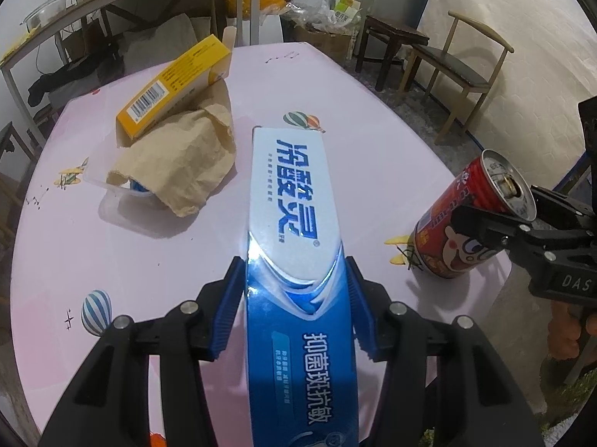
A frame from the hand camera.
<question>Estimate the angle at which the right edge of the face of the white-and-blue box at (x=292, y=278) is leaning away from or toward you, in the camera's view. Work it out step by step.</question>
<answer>Normal (right, down, forward): [0.16, -0.46, -0.87]
Result: 8° away from me.</answer>
